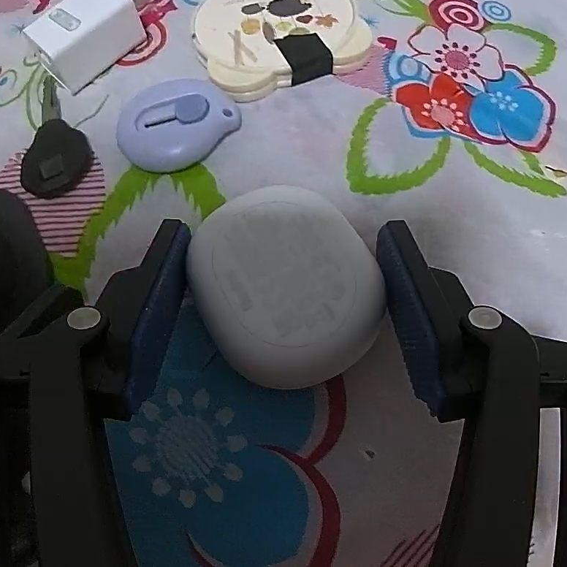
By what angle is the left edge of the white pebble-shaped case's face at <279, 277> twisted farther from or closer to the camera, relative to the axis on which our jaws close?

farther by 3°

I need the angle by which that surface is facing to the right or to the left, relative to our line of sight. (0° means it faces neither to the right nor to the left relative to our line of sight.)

left by 3°

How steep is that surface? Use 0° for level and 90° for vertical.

3°

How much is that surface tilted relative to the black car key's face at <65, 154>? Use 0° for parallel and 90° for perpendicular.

4°

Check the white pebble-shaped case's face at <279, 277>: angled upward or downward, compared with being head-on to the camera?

up

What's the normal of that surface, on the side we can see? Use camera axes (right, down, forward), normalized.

x=-0.05, y=-0.31, z=-0.95

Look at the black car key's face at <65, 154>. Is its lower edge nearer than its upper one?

yes

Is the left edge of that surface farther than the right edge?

yes

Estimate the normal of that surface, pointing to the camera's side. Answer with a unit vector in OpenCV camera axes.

x=-0.12, y=-0.34, z=-0.93

